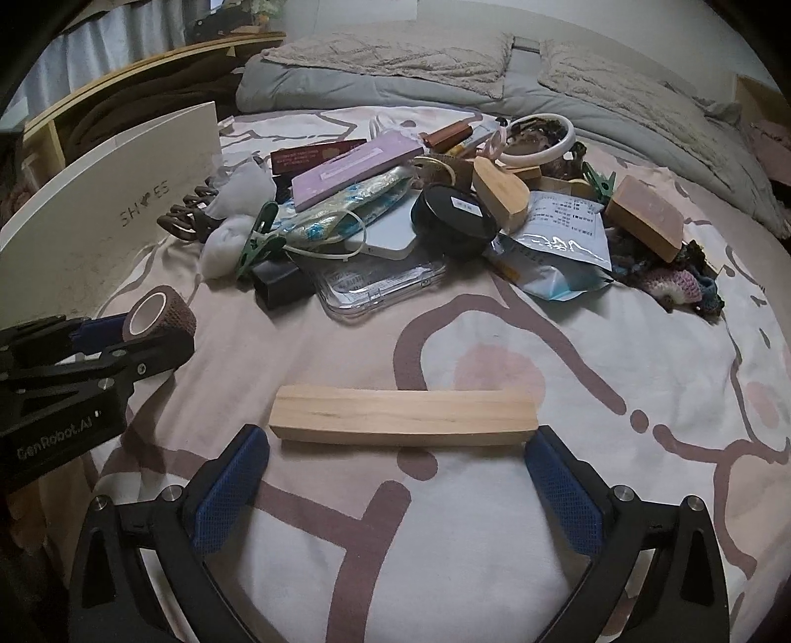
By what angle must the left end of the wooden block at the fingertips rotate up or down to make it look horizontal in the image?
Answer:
turn it down by 1°
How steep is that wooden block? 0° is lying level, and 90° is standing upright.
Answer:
2°
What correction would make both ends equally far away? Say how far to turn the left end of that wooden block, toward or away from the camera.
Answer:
0°
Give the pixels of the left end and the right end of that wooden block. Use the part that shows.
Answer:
(x=270, y=411) and (x=537, y=416)
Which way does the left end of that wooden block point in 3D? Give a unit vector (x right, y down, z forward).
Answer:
x=-1.00, y=-0.02, z=0.03
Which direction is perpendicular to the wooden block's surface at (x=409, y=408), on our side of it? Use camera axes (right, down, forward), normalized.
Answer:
x=-0.01, y=-0.64, z=-0.77
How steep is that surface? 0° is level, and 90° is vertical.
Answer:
3°
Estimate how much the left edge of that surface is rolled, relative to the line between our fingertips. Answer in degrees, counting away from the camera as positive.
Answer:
0
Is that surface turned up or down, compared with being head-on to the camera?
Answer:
up
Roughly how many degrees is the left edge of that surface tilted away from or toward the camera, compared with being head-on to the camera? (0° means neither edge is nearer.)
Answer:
toward by 2°
